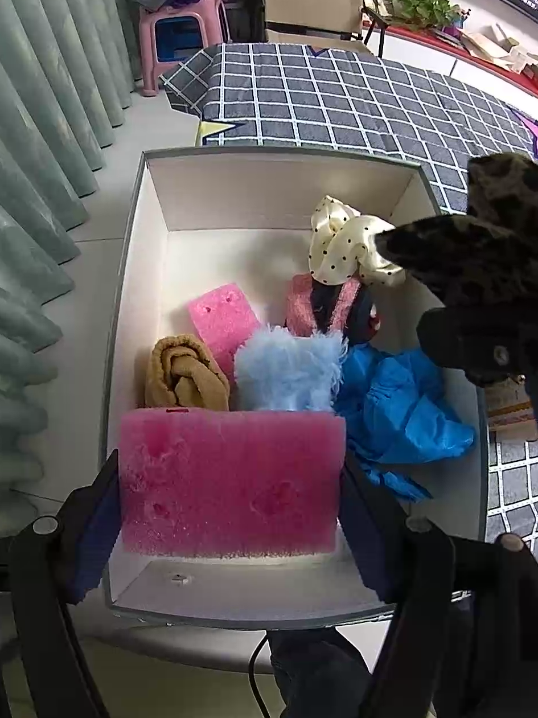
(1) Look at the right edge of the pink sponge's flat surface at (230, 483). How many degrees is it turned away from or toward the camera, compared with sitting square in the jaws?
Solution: 0 degrees
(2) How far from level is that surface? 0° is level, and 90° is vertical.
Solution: 8 degrees
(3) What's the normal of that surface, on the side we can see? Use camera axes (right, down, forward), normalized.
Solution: x=0.12, y=-0.13, z=-0.98
